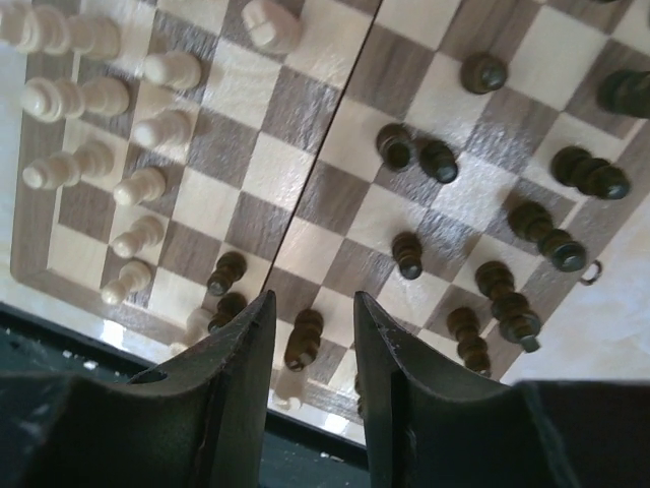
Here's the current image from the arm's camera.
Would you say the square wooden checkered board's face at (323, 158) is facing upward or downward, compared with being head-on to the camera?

down

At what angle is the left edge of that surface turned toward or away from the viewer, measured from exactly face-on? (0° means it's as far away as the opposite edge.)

7° away

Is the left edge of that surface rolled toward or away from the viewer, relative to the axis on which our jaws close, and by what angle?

7° away

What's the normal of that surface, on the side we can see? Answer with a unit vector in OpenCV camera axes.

(-0.11, 0.39, -0.92)

